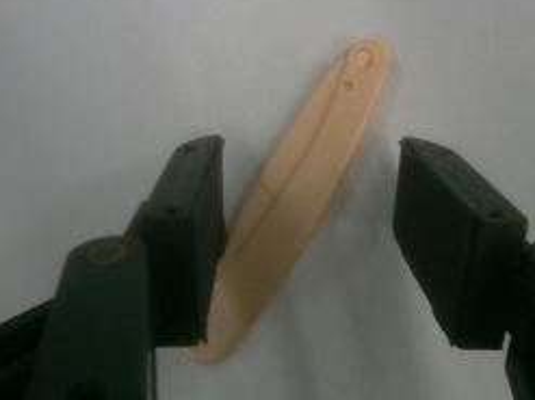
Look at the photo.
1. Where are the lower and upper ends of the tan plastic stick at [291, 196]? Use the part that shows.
[200, 363] and [376, 39]
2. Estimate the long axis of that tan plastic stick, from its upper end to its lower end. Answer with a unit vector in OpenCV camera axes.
(-0.47, 0.87, 0.12)
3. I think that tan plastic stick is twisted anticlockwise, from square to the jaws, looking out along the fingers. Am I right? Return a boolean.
False
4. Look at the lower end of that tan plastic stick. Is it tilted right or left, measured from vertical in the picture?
Left.
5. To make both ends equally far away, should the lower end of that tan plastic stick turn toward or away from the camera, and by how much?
Turn it 6 degrees toward the camera.
